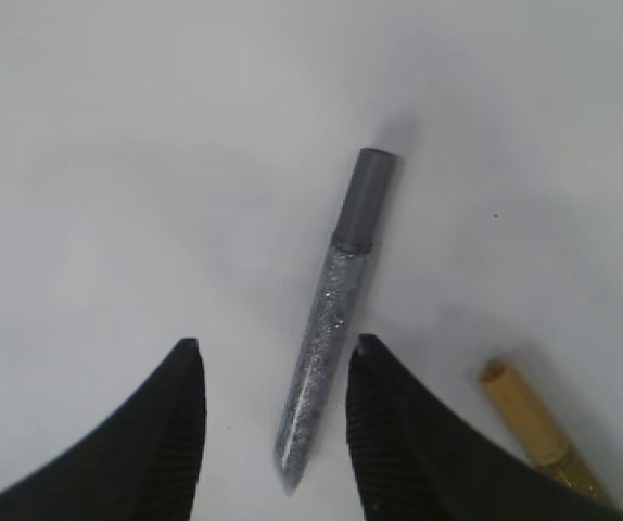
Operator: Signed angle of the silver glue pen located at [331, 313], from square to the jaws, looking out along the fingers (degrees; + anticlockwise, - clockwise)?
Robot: -13
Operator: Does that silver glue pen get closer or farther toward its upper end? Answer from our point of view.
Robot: Closer.
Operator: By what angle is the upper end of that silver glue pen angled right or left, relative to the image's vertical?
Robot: 16 deg right.
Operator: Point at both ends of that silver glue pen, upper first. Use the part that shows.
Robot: [380, 150] and [279, 490]
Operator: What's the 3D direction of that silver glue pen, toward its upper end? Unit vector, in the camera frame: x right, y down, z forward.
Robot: x=0.25, y=-0.91, z=-0.33
